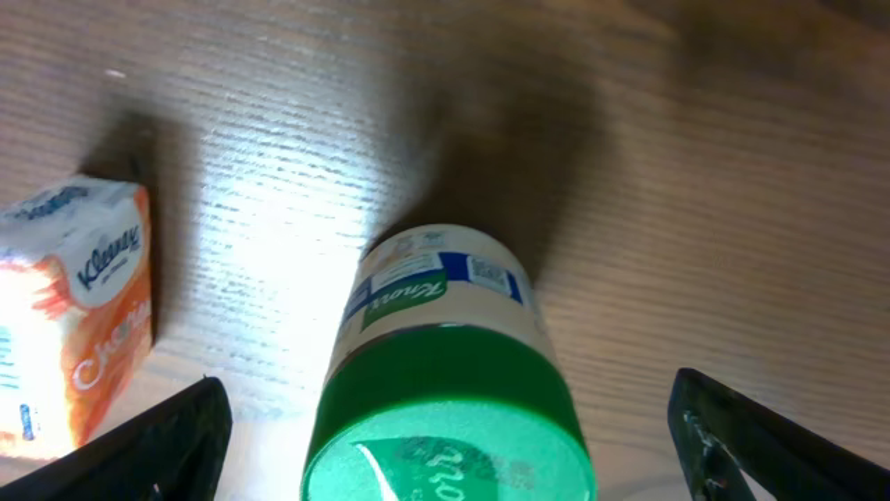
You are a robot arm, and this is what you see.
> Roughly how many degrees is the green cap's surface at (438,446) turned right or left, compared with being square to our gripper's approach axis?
right by 3°
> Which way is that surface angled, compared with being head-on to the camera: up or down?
down
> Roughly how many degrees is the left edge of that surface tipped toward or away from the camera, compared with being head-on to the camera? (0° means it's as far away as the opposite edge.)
toward by 3°
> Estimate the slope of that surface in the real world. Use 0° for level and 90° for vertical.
9°
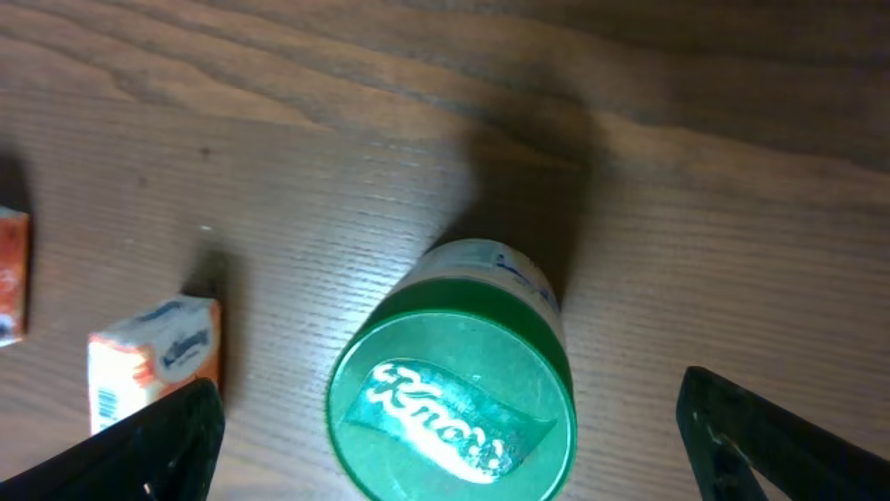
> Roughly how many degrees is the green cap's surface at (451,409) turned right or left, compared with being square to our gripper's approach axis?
left by 9°
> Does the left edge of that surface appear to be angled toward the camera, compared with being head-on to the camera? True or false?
false
